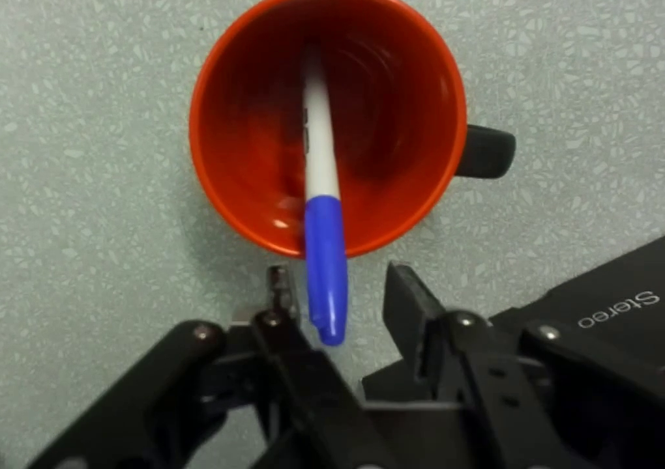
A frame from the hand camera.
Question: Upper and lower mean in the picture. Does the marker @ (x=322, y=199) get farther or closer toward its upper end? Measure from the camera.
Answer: Farther.

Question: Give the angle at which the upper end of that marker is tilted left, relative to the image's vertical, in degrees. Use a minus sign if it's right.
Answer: 3

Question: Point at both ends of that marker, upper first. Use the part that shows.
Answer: (x=313, y=45) and (x=330, y=345)

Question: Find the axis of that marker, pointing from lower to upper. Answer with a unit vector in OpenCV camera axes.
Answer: x=-0.05, y=-0.85, z=0.52

